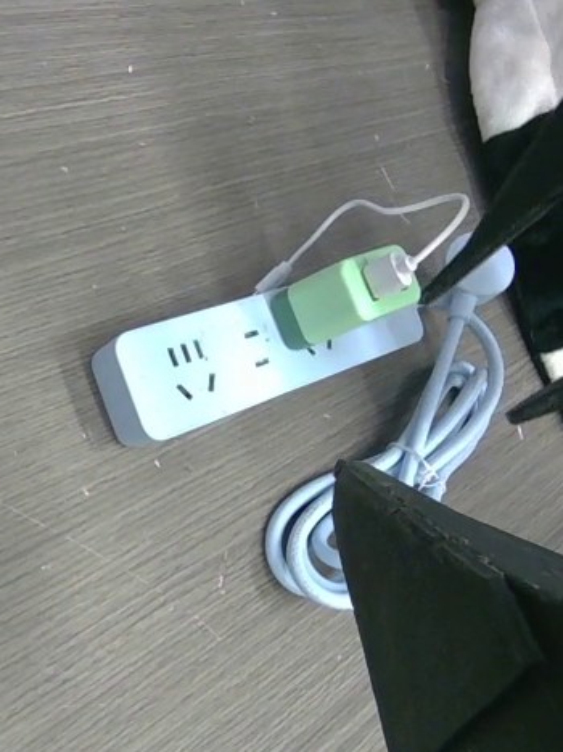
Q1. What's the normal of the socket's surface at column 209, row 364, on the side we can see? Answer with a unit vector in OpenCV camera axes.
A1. (0.63, -0.22, -0.74)

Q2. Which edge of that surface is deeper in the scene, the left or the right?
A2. the right edge

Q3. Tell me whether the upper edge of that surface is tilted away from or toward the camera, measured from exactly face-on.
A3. away from the camera

